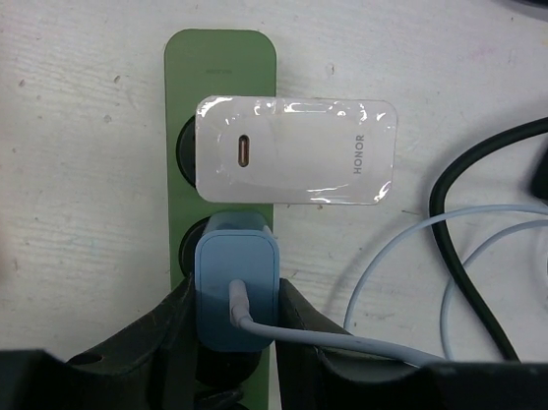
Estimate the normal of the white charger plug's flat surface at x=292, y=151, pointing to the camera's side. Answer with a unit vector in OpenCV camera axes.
(0.08, 0.10, -0.99)
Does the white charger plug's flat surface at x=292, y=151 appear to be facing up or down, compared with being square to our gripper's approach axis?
up
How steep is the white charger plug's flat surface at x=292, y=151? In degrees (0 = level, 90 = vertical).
3 degrees
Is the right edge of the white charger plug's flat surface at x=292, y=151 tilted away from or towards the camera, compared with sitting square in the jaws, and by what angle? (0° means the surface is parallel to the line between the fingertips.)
0 degrees
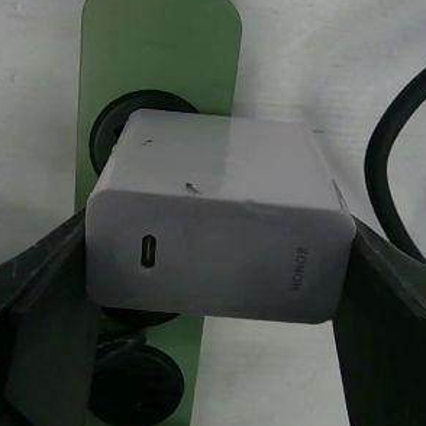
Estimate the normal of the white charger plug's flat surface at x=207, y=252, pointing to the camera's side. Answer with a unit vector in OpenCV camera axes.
(-0.04, 0.41, -0.91)
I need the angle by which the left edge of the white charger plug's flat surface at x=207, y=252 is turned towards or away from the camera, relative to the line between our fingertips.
away from the camera by 1 degree
